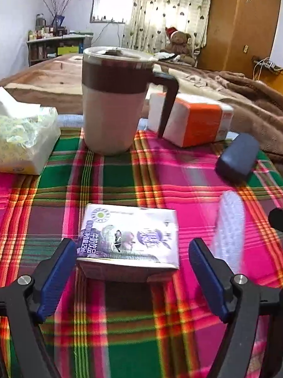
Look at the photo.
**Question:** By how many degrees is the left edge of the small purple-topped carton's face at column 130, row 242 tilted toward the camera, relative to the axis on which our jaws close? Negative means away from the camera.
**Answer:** 7

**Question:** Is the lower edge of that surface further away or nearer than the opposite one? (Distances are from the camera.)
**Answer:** nearer

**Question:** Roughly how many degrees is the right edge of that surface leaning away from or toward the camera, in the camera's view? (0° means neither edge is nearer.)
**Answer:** away from the camera by 8°

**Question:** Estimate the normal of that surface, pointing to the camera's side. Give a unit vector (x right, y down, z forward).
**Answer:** (0.16, -0.72, -0.67)

